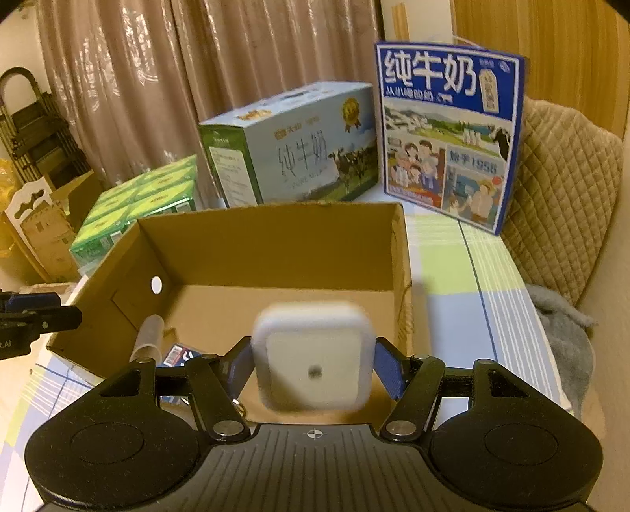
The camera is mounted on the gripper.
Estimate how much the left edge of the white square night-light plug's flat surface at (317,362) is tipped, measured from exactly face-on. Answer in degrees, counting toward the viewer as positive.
7
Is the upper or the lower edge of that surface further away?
lower
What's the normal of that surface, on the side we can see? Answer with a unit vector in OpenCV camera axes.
[0.09, 0.26, -0.96]
